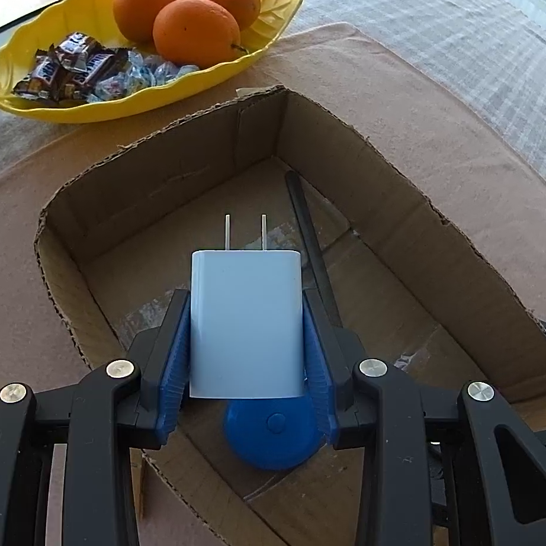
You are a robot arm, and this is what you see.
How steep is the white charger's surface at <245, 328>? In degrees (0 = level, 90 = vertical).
11 deg
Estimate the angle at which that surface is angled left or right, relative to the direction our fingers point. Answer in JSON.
{"direction": "left", "degrees": 1}
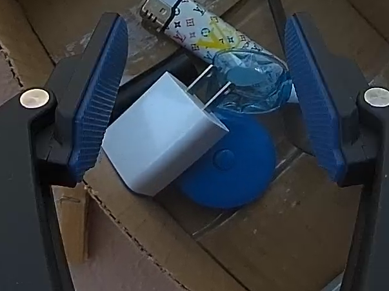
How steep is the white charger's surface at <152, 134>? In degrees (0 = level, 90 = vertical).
30 deg
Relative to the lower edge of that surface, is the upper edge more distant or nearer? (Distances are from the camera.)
more distant
